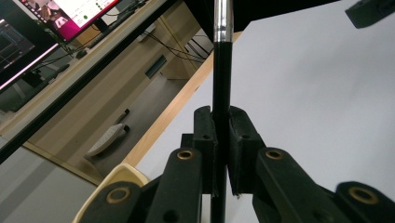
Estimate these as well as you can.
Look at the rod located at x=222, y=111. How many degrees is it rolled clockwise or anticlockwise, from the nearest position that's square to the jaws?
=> 0°
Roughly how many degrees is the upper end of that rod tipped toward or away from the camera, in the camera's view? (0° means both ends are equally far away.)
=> 6° toward the camera
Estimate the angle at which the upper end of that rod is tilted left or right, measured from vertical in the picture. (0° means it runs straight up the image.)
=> 0°
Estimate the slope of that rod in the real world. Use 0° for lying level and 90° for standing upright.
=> 44°
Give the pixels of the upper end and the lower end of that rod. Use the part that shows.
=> x=222, y=0 and x=221, y=222
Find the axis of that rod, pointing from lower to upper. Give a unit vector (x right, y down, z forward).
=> x=0.00, y=-1.00, z=-0.08
